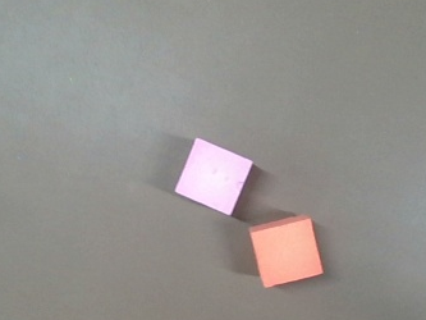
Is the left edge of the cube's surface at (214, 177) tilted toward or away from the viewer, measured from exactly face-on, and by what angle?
away by 3°
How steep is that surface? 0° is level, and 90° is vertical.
1°
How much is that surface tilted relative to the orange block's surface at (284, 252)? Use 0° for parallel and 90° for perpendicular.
1°
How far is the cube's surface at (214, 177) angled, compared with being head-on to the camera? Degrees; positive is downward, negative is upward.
0
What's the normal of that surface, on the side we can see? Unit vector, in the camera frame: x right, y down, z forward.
x=-0.05, y=-0.04, z=-1.00
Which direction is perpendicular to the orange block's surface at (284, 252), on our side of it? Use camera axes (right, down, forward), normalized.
x=-0.05, y=-0.05, z=-1.00
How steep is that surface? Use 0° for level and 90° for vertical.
1°
